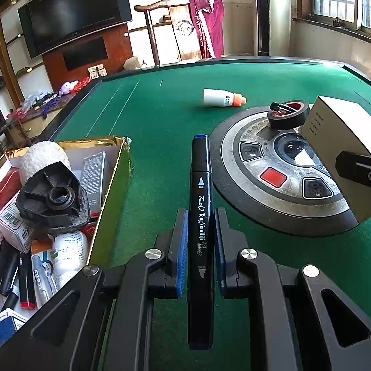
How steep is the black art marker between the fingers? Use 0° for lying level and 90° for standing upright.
9°
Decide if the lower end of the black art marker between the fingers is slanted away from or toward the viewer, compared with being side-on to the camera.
Toward
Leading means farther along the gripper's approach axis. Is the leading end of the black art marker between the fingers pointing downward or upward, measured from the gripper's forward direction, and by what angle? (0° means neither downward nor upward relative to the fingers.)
37° up
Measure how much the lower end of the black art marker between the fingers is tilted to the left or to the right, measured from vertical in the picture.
0°
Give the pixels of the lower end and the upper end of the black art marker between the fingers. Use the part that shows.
column 200, row 350 and column 201, row 134
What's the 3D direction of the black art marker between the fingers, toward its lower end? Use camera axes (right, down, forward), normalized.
(-0.04, 0.85, -0.52)
